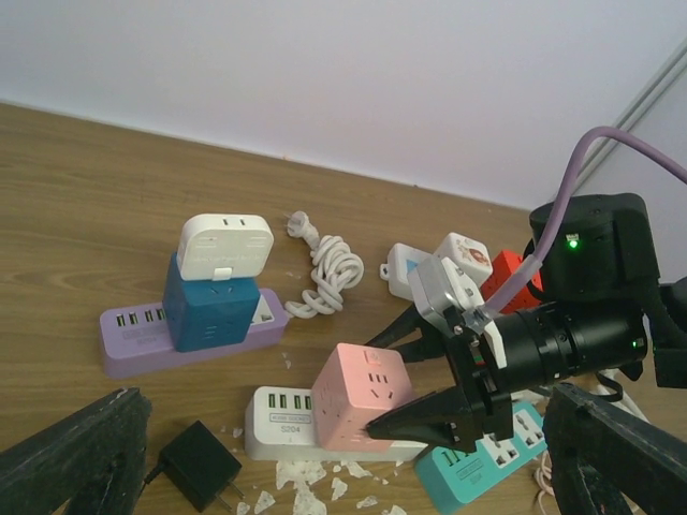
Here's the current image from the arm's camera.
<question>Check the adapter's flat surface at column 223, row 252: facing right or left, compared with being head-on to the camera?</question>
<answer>right</answer>
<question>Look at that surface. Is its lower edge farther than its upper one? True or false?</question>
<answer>true</answer>
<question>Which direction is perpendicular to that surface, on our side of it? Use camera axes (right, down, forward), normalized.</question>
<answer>x=0.42, y=0.70, z=-0.58</answer>
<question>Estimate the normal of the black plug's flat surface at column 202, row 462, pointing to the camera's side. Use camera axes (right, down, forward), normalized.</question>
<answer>x=0.36, y=-0.69, z=-0.63</answer>
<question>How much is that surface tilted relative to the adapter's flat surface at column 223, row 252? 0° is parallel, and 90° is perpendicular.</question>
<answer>88 deg</answer>
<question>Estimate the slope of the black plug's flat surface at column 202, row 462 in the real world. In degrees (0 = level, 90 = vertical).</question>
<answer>1 deg</answer>
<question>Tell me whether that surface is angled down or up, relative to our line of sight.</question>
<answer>up</answer>
